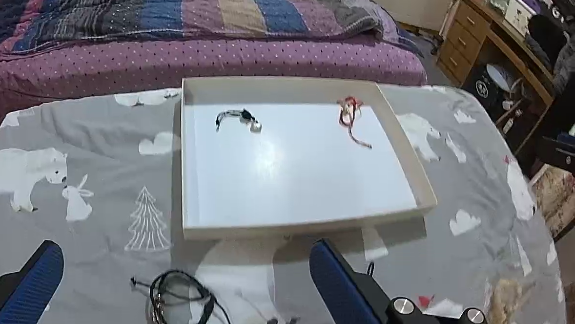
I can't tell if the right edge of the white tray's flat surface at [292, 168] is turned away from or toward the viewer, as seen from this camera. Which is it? Away from the viewer.
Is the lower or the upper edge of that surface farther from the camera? The upper edge.
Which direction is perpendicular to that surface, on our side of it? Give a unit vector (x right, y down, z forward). [0.22, -0.59, -0.77]
